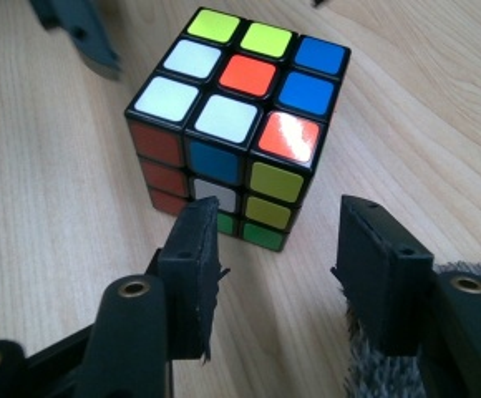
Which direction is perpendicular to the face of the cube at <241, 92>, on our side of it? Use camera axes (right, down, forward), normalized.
[0.04, -0.47, -0.88]
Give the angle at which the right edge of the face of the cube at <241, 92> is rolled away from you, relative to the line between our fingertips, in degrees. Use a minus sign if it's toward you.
3
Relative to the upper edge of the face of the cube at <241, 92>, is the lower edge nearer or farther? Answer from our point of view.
Nearer
